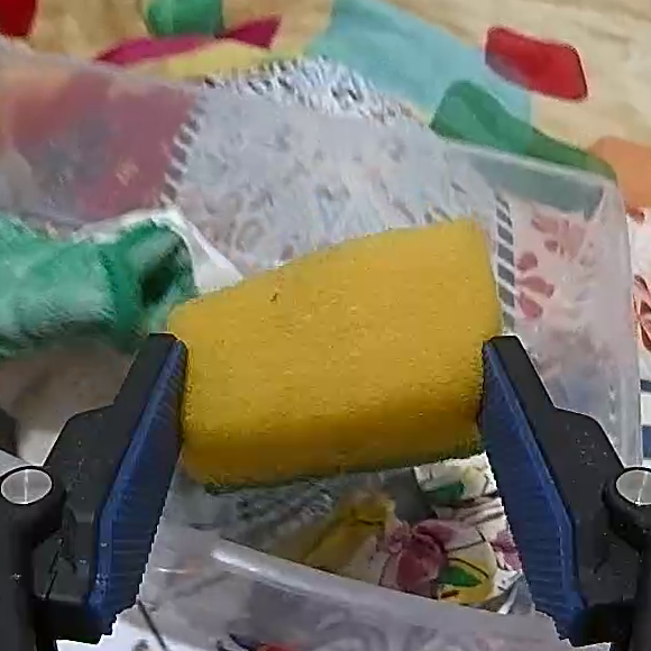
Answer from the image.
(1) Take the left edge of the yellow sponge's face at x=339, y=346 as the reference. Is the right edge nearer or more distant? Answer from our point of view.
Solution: Nearer
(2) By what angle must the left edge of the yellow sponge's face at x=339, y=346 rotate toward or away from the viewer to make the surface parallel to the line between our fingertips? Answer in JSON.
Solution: {"turn": "toward", "degrees": 9}
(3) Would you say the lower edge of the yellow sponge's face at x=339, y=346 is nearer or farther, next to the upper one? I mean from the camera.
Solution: Nearer
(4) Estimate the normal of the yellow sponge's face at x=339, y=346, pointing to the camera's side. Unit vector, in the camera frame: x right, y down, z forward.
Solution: (-0.15, -0.40, -0.90)
